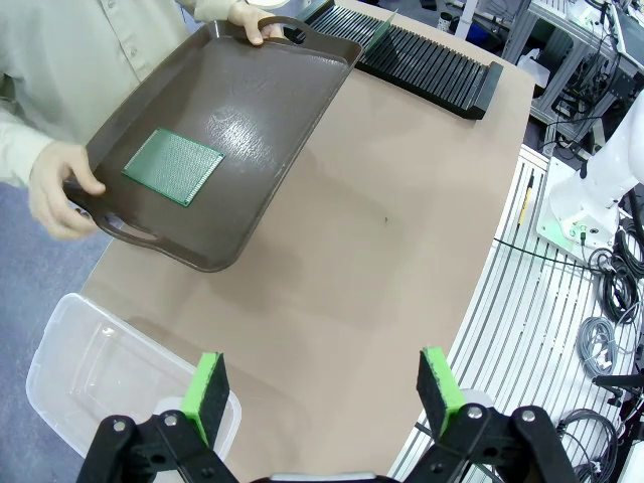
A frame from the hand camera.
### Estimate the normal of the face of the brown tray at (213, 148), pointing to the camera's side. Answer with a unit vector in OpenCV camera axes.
x=-0.03, y=-0.39, z=-0.92

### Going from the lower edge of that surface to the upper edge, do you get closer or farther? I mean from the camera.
farther

